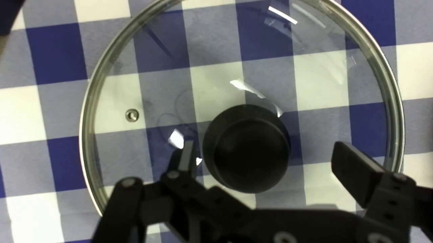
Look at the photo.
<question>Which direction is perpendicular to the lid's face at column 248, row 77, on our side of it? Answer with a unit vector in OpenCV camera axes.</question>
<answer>[-0.01, 0.09, -1.00]</answer>
